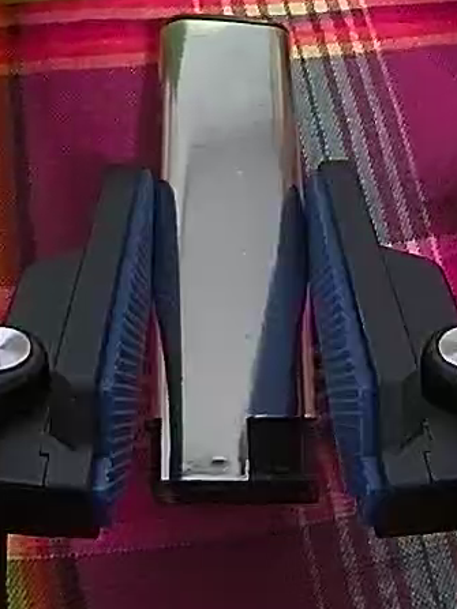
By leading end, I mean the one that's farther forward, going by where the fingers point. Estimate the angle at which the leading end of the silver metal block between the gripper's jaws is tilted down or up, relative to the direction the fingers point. up by 36 degrees
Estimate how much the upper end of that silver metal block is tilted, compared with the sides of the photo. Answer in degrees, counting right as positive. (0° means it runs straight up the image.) -1
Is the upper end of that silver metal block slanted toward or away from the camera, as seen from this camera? away from the camera
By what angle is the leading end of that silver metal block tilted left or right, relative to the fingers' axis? 0 degrees
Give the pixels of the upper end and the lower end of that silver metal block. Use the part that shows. 226,16 and 234,502
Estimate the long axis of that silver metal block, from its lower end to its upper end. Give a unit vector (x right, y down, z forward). [-0.01, -0.96, 0.28]
